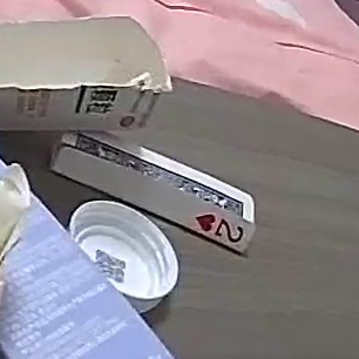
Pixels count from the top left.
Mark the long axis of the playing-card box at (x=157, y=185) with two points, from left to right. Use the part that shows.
(x=55, y=144) and (x=256, y=230)
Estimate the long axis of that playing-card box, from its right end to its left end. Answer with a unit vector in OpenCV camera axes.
(-0.86, -0.35, -0.37)
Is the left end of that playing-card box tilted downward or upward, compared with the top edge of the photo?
Upward.
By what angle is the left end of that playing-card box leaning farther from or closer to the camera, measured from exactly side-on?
Closer to the camera by 21 degrees.
